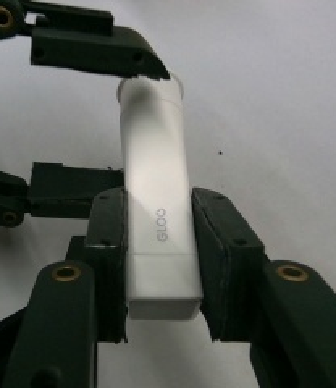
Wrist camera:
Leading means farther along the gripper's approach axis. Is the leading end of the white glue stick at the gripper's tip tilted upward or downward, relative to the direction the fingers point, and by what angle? Up by 39°
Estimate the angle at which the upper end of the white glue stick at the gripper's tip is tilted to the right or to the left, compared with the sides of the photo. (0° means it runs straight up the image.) Left by 4°
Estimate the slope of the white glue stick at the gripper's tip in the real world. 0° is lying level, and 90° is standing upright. 1°
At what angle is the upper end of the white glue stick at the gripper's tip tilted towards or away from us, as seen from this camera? Away by 37°
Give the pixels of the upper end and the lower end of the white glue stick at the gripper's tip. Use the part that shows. (149, 76) and (164, 320)
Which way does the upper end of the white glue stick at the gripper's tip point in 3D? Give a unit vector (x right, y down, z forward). (-0.07, -0.84, 0.54)
